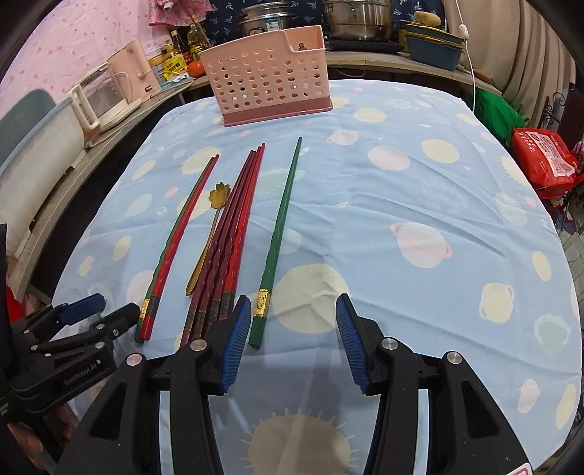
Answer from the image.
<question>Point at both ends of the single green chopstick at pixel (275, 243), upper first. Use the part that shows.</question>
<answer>(300, 136) and (254, 349)</answer>
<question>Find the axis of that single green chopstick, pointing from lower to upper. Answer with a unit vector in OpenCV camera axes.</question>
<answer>x=0.14, y=-0.81, z=0.57</answer>
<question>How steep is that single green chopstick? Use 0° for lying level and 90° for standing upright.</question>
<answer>1°</answer>
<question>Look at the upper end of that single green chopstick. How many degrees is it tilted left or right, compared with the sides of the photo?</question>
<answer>12° right</answer>
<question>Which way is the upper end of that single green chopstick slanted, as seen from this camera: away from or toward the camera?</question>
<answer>Away</answer>
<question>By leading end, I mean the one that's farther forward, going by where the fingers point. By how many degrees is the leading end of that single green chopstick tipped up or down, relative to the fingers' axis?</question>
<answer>42° up</answer>
